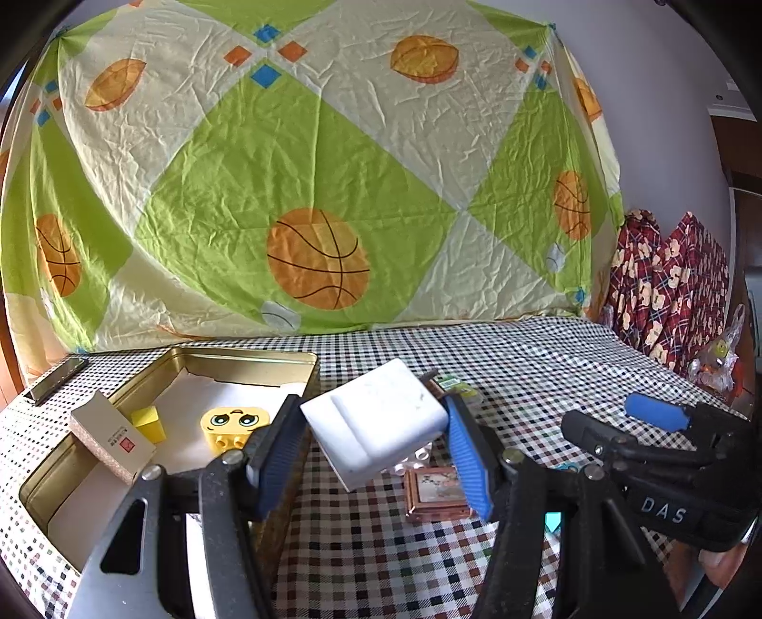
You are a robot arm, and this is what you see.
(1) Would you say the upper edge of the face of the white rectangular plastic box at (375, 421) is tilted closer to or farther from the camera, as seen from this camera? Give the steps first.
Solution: Normal (right, down, forward): x=0.02, y=-0.73, z=-0.68
Result: Farther
